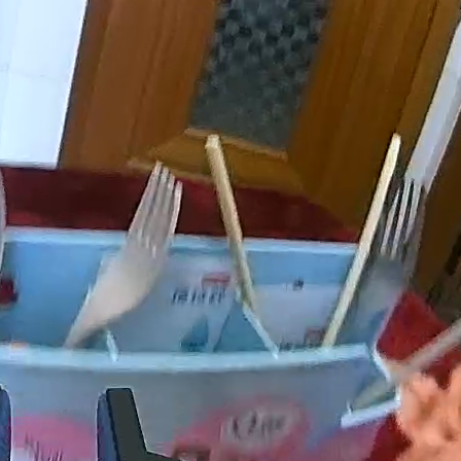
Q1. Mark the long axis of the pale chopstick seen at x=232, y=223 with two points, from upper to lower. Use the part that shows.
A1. x=210, y=135 and x=250, y=311

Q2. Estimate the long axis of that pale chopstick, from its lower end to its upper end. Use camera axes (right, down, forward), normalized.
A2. x=-0.20, y=-0.89, z=-0.40

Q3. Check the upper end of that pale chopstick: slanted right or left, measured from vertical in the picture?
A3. Left

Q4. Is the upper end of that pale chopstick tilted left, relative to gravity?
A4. Yes

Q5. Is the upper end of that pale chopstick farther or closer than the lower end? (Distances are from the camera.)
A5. Closer

